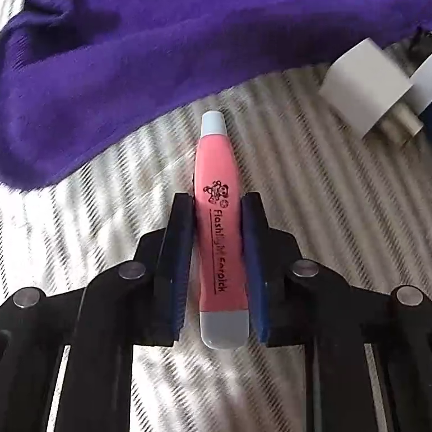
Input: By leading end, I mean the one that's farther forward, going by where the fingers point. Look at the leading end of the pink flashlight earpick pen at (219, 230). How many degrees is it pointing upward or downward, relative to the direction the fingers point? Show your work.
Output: Ends: upper (212, 110); lower (227, 349)
Axis, lower to upper (right, down, forward): (-0.05, -0.95, 0.30)
Fingers: (-0.01, -0.53, 0.85)
Result: upward by 41 degrees
